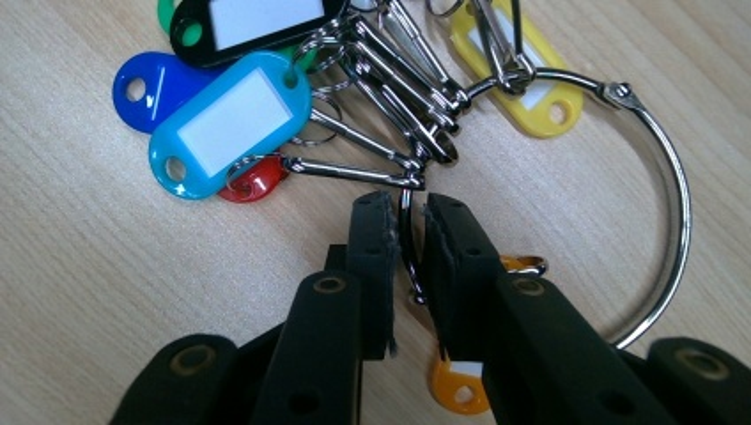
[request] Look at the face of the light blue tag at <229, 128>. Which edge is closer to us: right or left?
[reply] the right edge
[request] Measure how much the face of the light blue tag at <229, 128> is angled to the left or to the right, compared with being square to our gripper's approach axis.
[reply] to the left by 7°
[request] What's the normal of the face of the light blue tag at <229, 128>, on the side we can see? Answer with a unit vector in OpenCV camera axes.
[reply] (-0.11, 0.19, -0.97)
